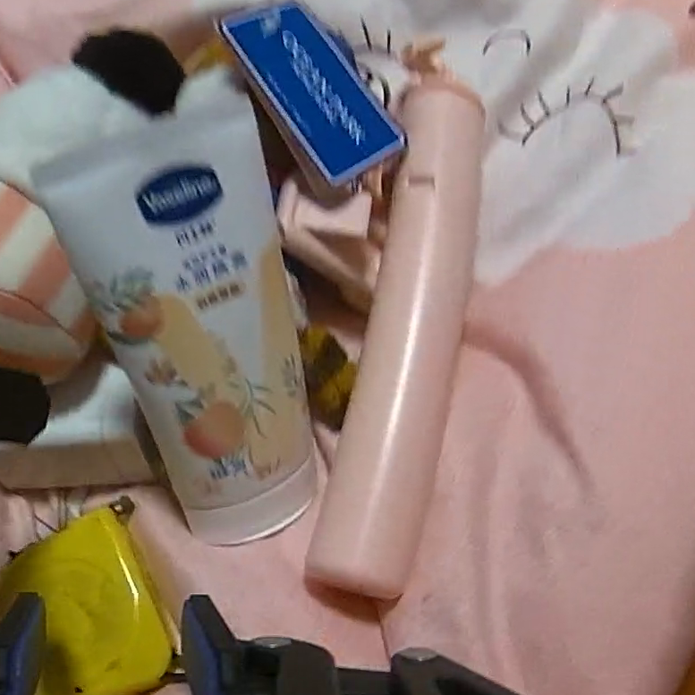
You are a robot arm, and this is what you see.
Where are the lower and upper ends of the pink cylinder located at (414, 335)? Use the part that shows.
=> (350, 590) and (450, 77)
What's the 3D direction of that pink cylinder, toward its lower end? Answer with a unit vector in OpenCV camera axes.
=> (-0.23, 0.90, -0.36)
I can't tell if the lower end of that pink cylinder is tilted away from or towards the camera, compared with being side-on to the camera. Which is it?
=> Towards the camera
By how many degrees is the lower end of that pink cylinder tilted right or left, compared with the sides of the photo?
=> Left by 11°
